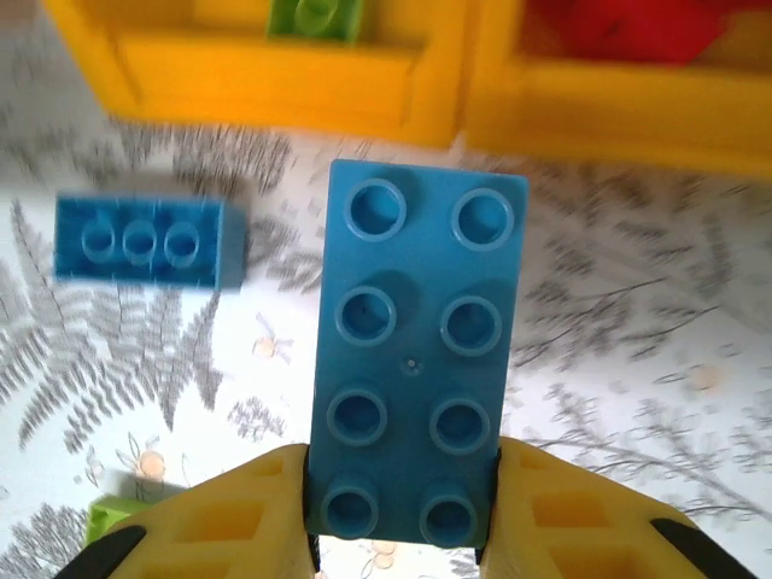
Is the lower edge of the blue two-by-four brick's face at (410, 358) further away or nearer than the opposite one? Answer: further away
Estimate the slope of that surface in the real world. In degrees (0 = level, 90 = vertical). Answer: 10 degrees
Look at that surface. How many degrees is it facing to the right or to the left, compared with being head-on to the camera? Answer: right by 3 degrees
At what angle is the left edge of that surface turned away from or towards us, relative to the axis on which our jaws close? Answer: 0 degrees
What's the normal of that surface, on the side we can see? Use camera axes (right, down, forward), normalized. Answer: [-0.01, 0.14, -0.99]
